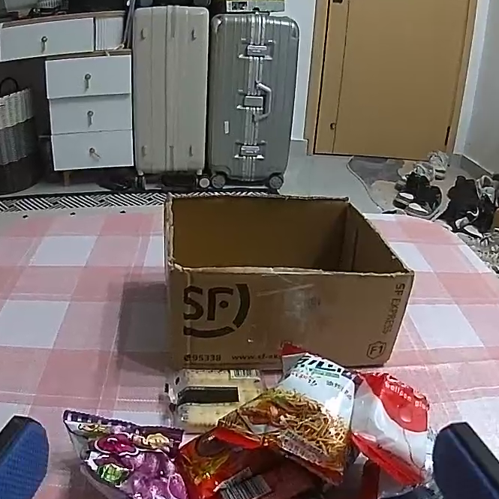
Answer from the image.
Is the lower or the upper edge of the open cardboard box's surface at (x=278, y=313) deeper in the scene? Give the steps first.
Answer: Normal (right, down, forward): x=0.11, y=0.49, z=-0.86
Result: the lower edge
